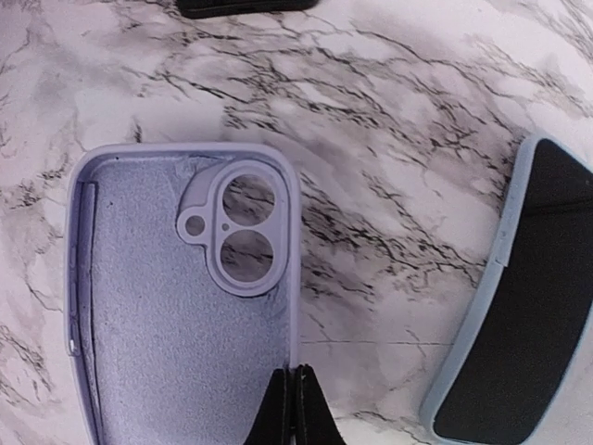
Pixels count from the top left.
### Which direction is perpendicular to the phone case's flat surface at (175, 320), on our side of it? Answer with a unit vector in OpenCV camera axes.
[0.07, -0.03, -1.00]

